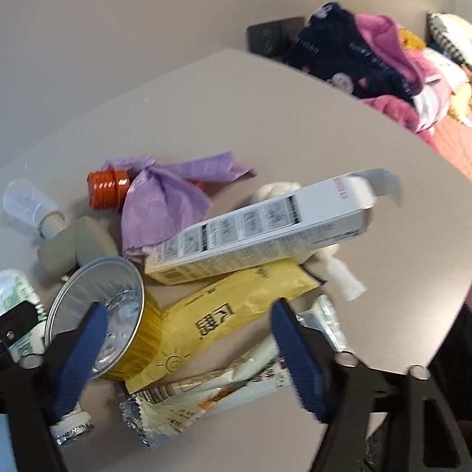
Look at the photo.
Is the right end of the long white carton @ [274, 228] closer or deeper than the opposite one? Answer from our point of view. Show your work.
Ends: right [399, 183]; left [144, 270]
Axis, left to right (right, down, forward): x=0.91, y=-0.31, z=-0.27
Result: closer
